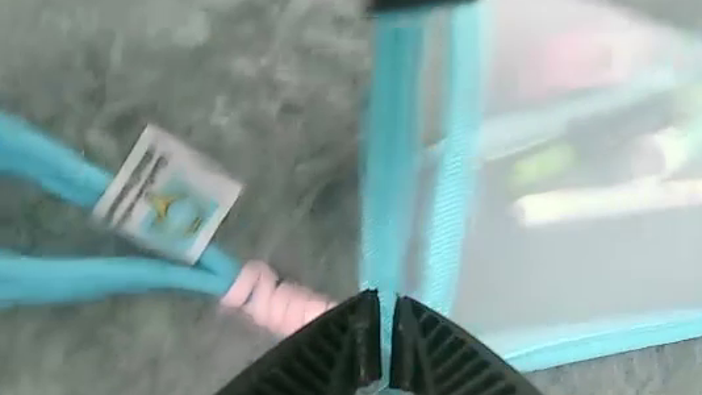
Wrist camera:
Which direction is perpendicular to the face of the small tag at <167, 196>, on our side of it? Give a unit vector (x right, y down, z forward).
[0.40, -0.12, -0.91]
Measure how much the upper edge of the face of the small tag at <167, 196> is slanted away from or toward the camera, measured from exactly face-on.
7° away
